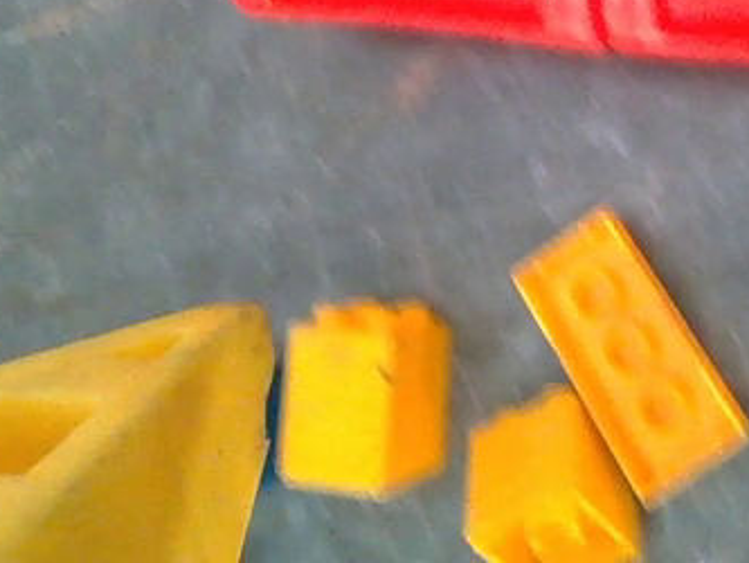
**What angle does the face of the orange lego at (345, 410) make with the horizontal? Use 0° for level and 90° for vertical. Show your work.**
Normal (right, down, forward): (-0.55, 0.03, -0.83)
Up: (-0.55, 0.03, -0.83)
Result: 1 deg

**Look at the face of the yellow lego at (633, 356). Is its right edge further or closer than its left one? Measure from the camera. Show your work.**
Normal (right, down, forward): (-0.53, 0.02, -0.85)
Result: closer

